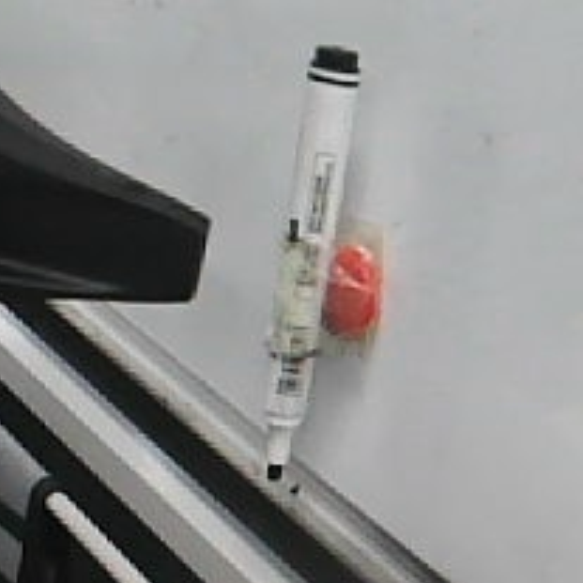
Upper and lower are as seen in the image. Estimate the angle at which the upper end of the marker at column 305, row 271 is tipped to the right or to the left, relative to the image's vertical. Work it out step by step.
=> Ends: upper column 339, row 48; lower column 272, row 480
Result: 9° to the right.
